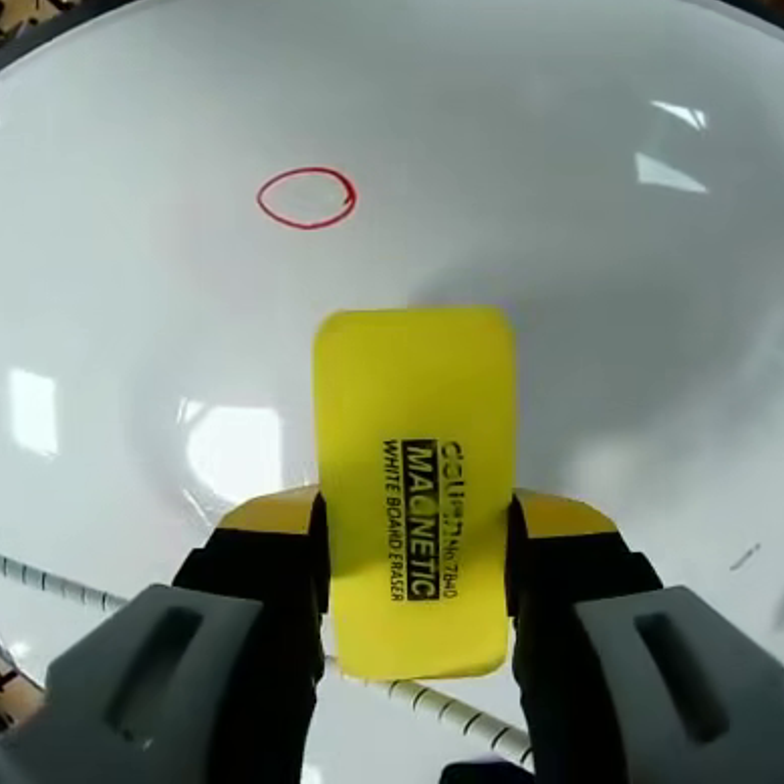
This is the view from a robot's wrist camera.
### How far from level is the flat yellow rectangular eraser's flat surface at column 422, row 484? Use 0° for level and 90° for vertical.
5°

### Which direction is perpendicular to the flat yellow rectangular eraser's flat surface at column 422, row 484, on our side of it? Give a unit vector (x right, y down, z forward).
x=-0.05, y=0.04, z=-1.00

